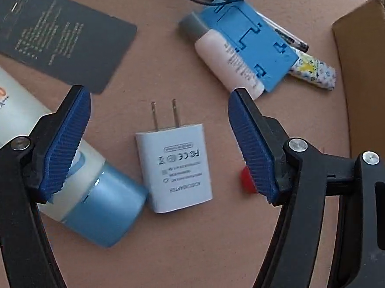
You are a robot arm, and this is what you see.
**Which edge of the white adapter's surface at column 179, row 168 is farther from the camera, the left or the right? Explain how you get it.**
Normal (right, down, forward): (0.38, 0.05, -0.92)
Result: Right

